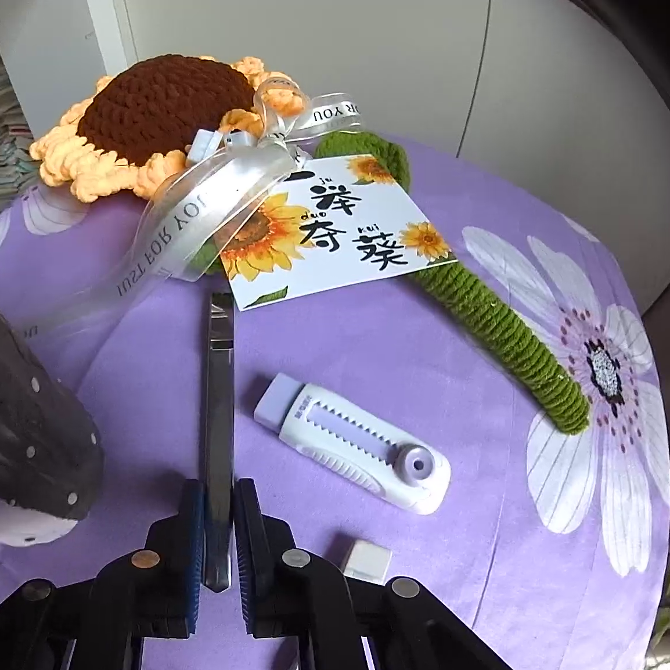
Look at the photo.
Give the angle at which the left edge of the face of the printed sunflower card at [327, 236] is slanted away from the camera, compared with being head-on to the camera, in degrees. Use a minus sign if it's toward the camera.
-11
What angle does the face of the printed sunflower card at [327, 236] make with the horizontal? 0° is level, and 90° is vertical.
7°
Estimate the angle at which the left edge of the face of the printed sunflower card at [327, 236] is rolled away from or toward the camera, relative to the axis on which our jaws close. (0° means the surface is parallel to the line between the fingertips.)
Away by 7°
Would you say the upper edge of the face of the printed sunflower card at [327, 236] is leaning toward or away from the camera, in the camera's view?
Away
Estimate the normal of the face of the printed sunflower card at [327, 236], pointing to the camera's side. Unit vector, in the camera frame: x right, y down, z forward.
[0.18, -0.47, -0.87]
